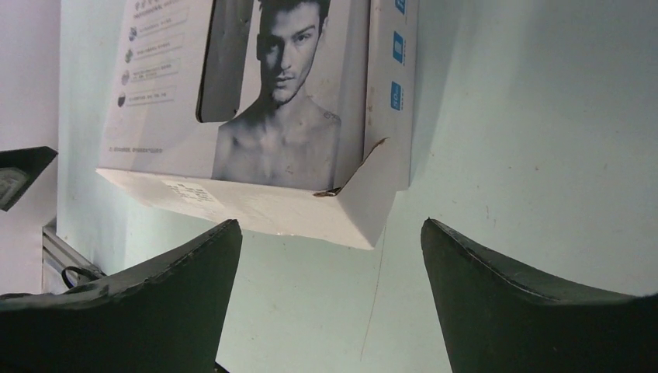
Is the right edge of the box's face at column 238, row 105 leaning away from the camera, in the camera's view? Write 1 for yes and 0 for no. 0
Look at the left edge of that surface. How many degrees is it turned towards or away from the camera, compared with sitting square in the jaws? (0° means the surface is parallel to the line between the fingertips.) 33° away
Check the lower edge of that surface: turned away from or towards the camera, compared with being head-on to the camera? towards
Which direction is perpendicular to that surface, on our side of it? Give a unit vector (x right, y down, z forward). (-0.56, -0.14, -0.82)
